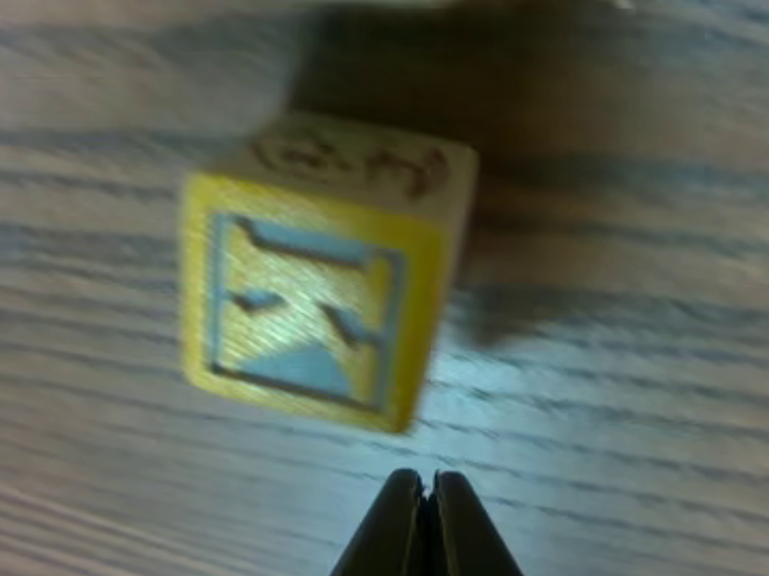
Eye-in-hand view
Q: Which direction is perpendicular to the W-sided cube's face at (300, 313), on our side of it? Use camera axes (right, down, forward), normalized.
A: (-0.21, 0.44, -0.87)
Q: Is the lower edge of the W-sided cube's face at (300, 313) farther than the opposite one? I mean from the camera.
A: yes
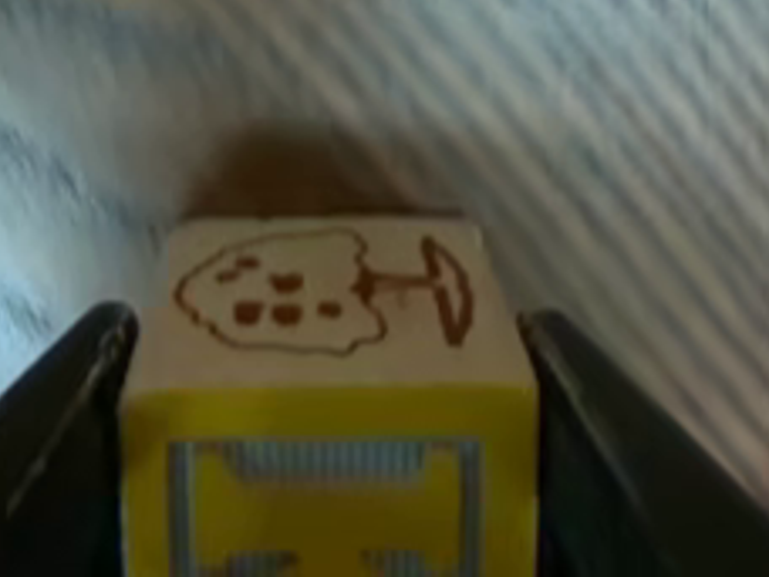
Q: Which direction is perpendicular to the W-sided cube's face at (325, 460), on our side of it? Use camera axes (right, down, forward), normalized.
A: (0.05, 0.39, -0.92)
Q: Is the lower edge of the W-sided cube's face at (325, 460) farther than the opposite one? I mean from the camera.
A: yes
